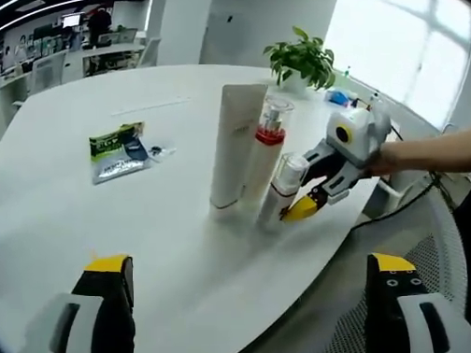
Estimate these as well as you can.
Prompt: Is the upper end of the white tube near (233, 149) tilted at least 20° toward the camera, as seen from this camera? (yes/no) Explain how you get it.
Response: Ends: upper (246, 81); lower (222, 218)
Axis, lower to upper (right, down, forward): (0.15, -0.76, -0.64)
Result: yes

